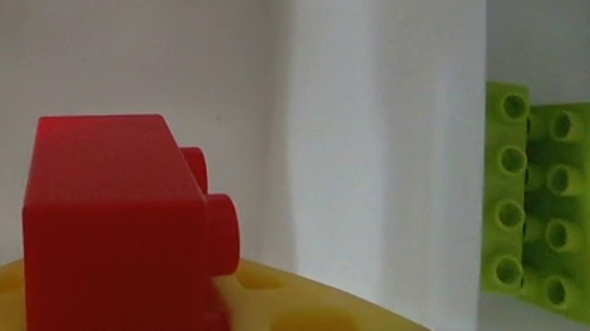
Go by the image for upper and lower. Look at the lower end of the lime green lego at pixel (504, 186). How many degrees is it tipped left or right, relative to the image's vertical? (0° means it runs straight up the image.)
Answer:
2° left
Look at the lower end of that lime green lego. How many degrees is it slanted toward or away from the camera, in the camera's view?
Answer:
1° away
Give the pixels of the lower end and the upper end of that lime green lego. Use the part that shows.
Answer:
(500, 293) and (508, 83)
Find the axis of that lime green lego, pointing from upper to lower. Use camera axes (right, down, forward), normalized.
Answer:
x=-0.10, y=0.99, z=0.02
